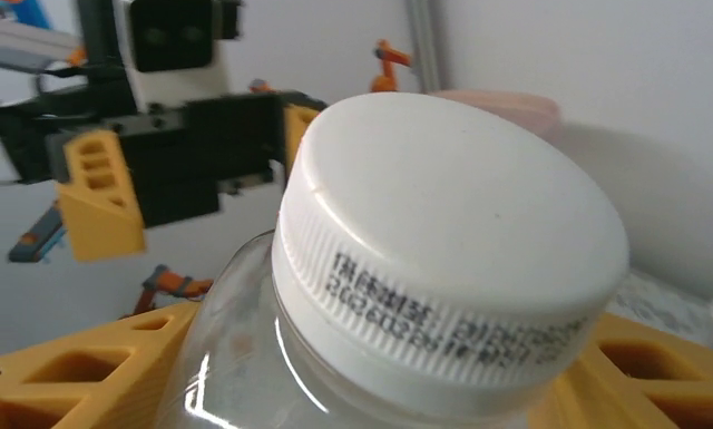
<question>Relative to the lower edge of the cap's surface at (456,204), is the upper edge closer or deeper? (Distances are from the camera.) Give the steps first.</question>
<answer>Normal (right, down, forward): x=0.17, y=-0.69, z=-0.70
Result: deeper</answer>
